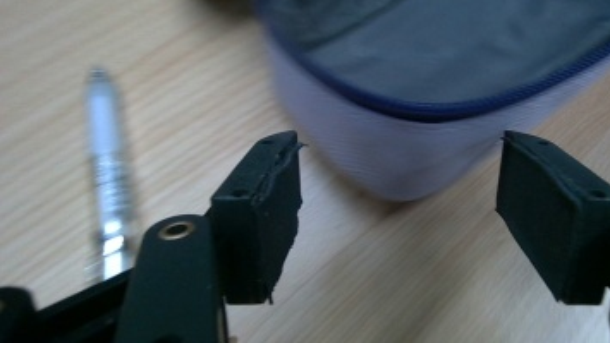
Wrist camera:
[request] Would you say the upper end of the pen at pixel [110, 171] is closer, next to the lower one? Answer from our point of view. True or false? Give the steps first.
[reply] Ends: upper [98, 67]; lower [122, 275]
Axis, lower to upper (right, down, forward): (-0.35, -0.80, 0.48)
Result: False.
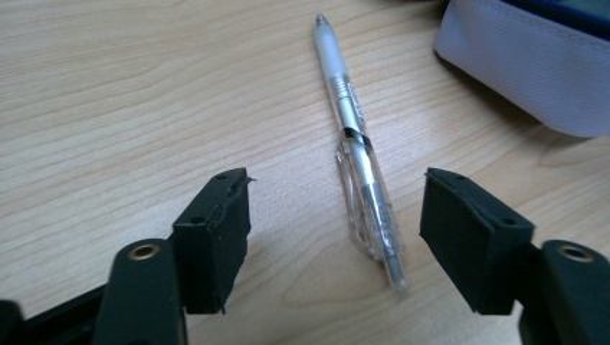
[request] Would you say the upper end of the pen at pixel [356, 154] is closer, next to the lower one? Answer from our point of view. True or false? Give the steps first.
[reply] Ends: upper [320, 14]; lower [392, 291]
Axis, lower to upper (right, down, forward): (-0.14, -0.88, 0.46)
Result: False.
